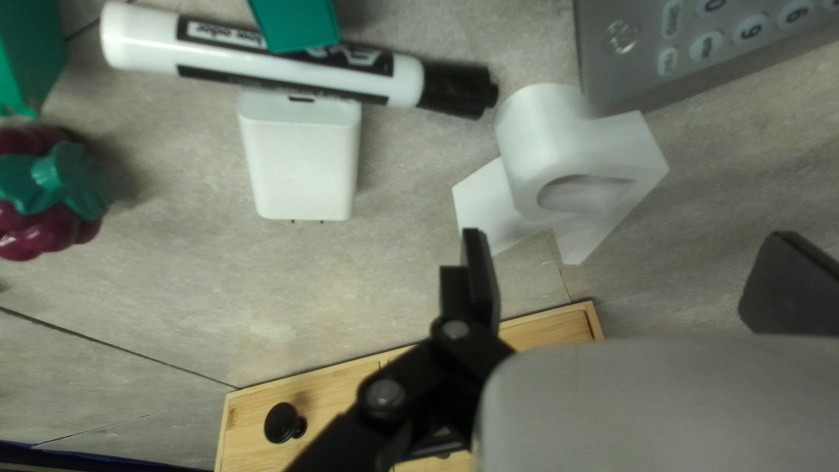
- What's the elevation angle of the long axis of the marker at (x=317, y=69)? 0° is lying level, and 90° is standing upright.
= 1 degree
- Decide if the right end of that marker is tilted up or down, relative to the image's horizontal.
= down
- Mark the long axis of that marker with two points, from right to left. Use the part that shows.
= (x=497, y=97) and (x=100, y=36)
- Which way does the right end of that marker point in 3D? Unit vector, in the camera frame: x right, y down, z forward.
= x=0.96, y=0.07, z=0.27
